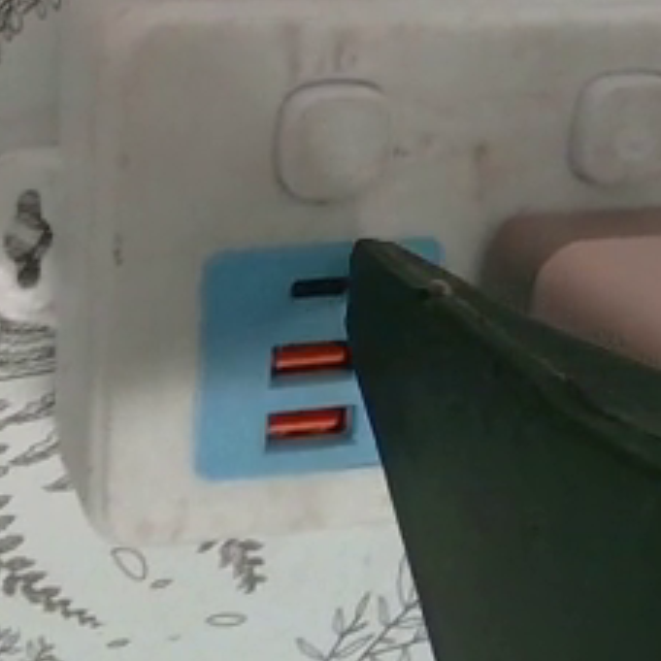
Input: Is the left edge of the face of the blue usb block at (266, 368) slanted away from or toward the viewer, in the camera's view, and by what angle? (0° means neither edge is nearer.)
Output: 23 degrees toward the viewer.
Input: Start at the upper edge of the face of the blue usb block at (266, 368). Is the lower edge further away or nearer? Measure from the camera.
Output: Further away.
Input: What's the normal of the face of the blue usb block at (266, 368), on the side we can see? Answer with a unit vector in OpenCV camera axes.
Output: (0.40, 0.41, -0.82)
